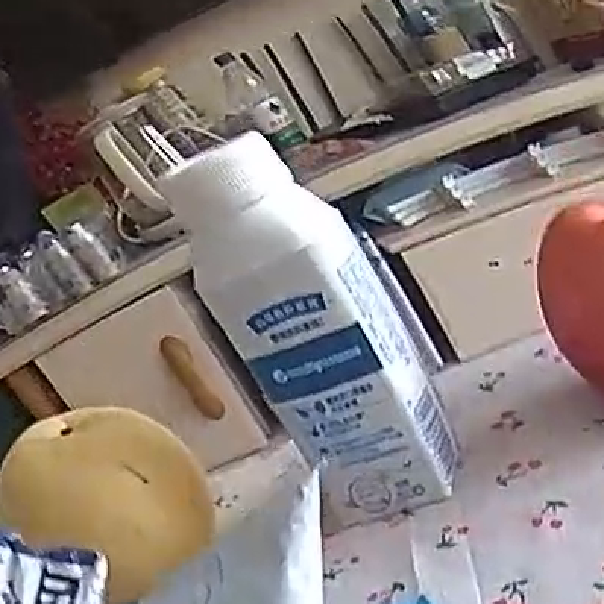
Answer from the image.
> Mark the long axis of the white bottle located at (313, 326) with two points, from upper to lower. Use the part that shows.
(206, 151) and (405, 512)
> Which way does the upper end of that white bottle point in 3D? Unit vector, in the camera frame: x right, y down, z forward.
(-0.43, -0.89, -0.15)
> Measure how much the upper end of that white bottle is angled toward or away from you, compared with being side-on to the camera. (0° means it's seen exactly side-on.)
10° toward me
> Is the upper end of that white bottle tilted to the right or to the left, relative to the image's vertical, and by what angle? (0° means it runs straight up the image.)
29° to the left
